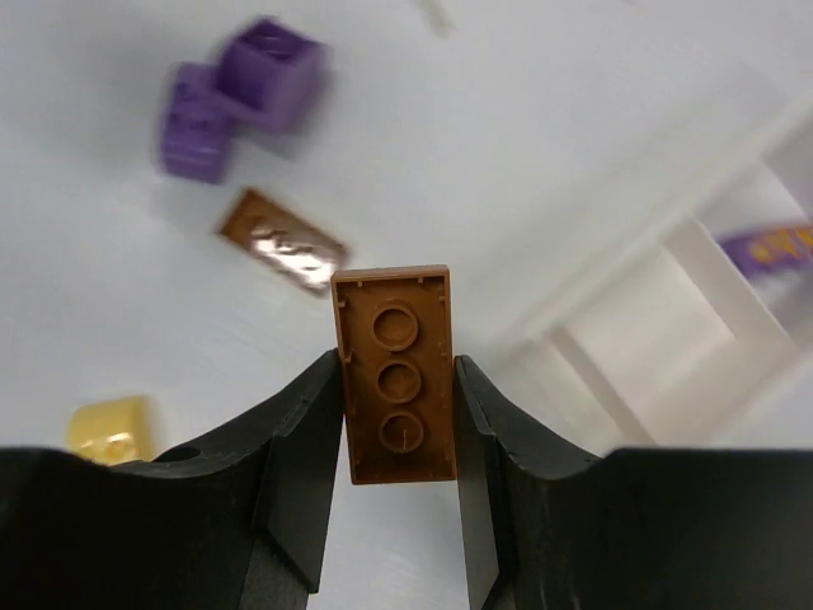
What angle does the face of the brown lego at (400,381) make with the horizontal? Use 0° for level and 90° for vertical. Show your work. Normal (right, down, forward): [-0.06, 0.09, -0.99]
Up: [0.04, -0.04, -1.00]
Result: 9 degrees.
